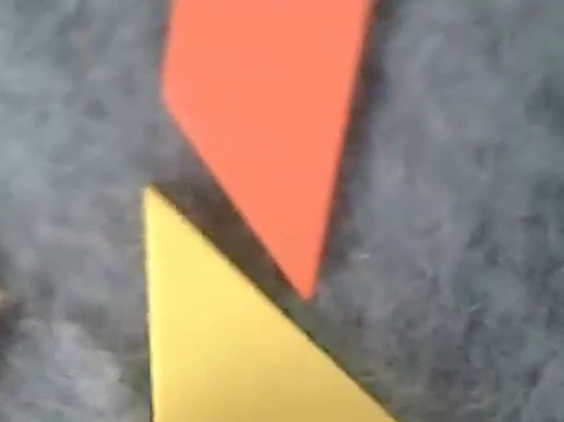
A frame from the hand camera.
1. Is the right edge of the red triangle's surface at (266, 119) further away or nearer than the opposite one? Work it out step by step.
Normal (right, down, forward): x=-0.19, y=0.19, z=-0.96
Result: Nearer.
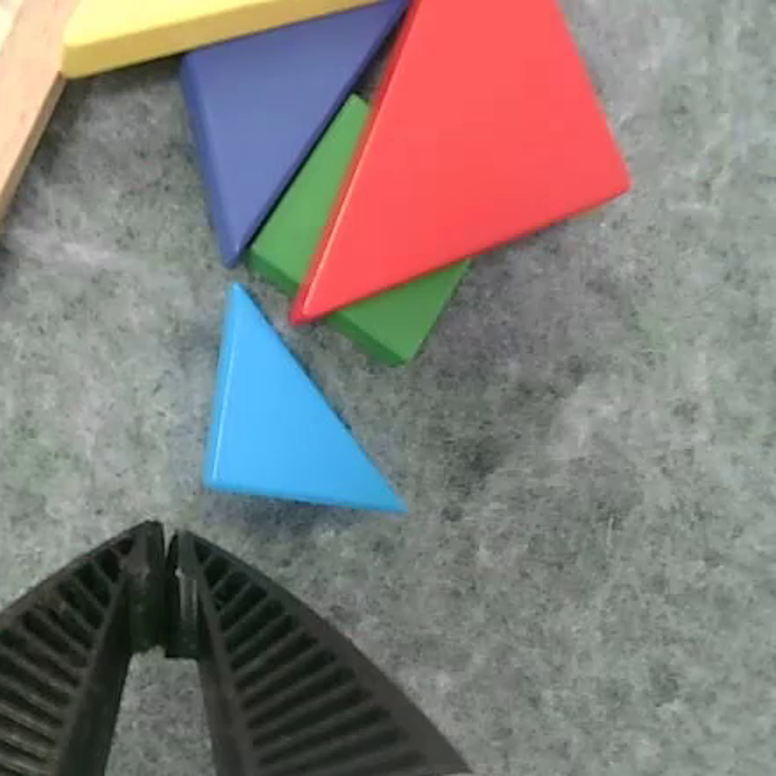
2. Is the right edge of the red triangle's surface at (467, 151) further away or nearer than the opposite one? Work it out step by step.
Normal (right, down, forward): x=0.41, y=-0.12, z=-0.90
Result: Further away.
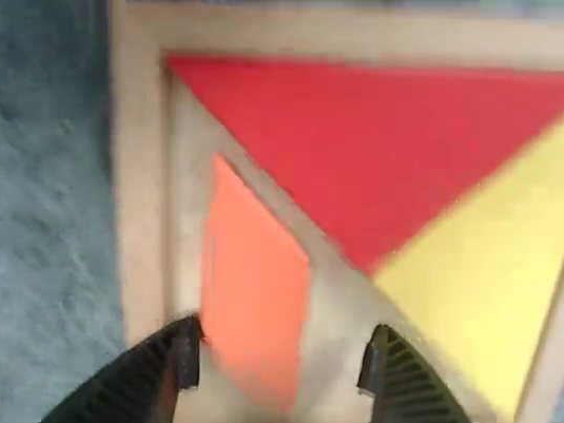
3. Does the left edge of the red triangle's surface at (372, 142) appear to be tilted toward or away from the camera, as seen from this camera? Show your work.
Normal (right, down, forward): x=0.23, y=0.30, z=-0.93
Result: Toward.
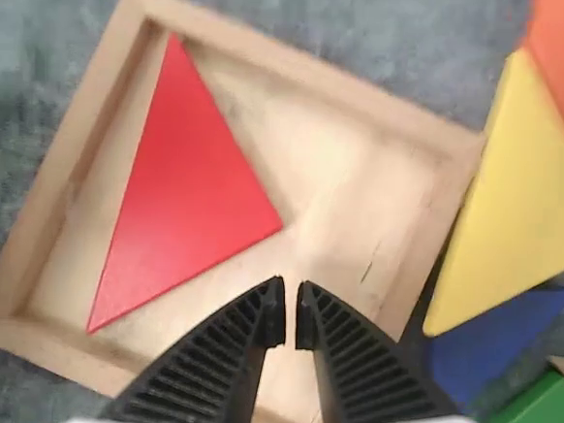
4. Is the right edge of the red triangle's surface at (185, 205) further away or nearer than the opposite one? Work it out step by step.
Normal (right, down, forward): x=-0.07, y=-0.03, z=-1.00
Result: Nearer.
